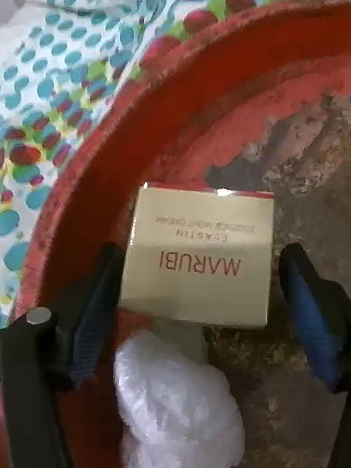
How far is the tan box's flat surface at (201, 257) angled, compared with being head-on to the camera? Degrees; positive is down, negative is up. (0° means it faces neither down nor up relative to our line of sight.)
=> -7
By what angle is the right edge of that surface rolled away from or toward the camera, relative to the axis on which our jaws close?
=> Toward by 3°
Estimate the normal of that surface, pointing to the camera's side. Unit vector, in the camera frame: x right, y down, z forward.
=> [-0.11, -0.18, -0.98]
